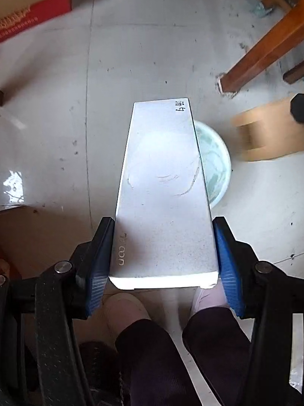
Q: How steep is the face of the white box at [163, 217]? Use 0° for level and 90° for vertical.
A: 38 degrees
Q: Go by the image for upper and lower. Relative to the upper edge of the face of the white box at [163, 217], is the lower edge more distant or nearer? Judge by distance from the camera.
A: Nearer
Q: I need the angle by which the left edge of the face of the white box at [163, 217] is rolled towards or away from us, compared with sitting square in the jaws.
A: Away from us by 7 degrees
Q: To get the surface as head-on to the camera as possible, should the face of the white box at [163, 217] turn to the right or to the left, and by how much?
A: Turn it to the right by 7 degrees
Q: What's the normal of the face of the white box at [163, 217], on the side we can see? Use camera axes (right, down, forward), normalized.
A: (-0.14, -0.51, -0.85)
